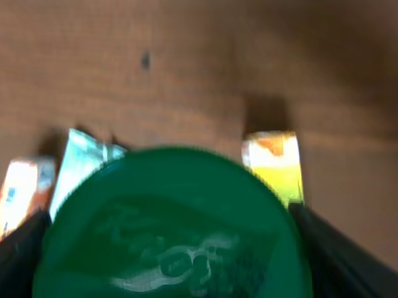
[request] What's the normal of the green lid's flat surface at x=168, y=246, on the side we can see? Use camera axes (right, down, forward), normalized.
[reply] (0.09, -0.34, -0.94)
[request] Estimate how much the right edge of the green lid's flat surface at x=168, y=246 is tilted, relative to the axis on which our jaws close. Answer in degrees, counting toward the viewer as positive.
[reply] 0
